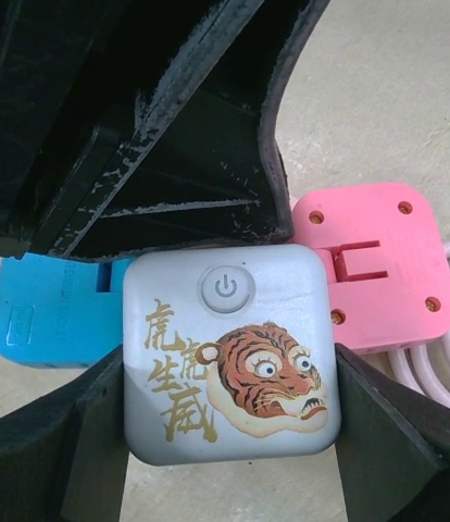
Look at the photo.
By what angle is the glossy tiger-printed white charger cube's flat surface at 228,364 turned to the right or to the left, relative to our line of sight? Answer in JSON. {"direction": "right", "degrees": 2}
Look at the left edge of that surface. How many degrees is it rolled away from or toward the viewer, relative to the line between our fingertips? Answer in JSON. {"direction": "toward", "degrees": 3}
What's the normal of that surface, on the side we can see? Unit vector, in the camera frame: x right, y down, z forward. x=0.03, y=-0.24, z=-0.97
